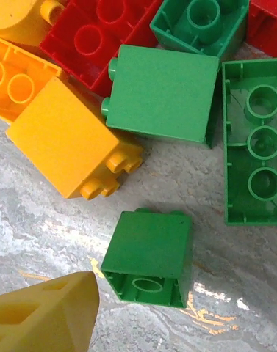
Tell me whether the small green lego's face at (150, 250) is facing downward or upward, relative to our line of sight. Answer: Upward.
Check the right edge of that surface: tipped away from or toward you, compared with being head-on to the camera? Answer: Toward me.
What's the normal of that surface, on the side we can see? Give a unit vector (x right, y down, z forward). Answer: (-0.18, -0.67, -0.72)
